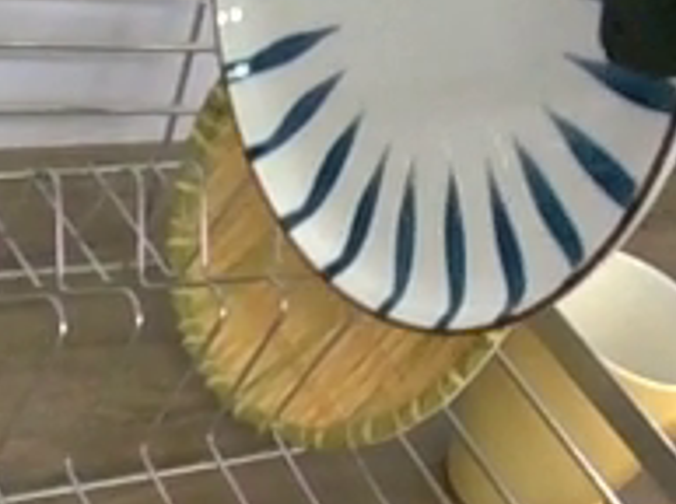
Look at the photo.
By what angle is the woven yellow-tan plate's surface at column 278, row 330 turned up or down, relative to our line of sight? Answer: 6 degrees up
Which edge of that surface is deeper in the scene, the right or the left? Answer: left
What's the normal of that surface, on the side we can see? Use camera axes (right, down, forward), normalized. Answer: x=-0.66, y=-0.11, z=-0.75
